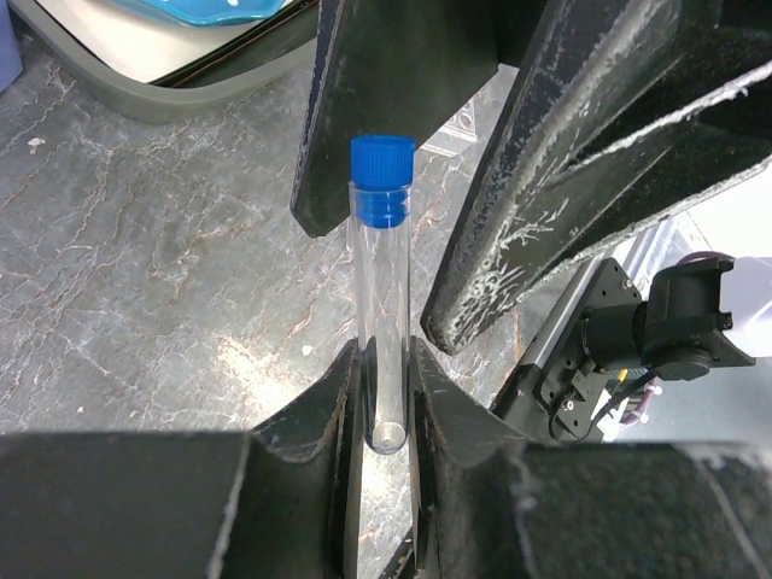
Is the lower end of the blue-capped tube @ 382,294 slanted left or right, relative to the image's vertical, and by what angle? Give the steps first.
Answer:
Ends: lower 386,454; upper 379,135
Result: 1° right
